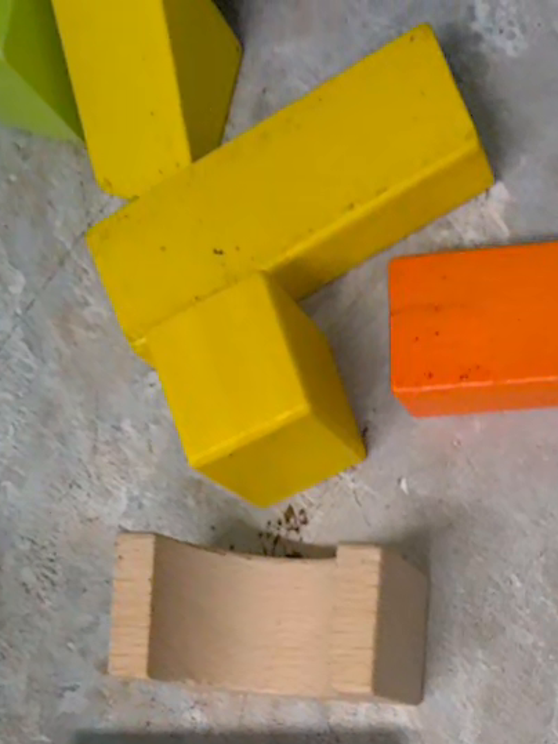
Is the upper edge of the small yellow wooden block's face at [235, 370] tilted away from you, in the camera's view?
yes
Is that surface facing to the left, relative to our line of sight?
yes
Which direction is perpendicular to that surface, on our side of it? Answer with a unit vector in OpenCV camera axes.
(-0.41, -0.37, -0.83)
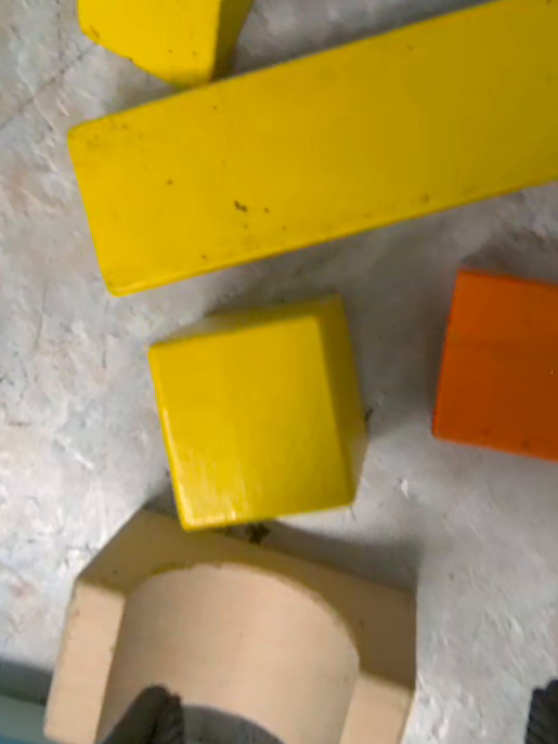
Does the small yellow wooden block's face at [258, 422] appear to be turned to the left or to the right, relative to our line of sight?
to the left
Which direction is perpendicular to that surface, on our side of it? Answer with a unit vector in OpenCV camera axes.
(-0.15, 0.22, -0.96)
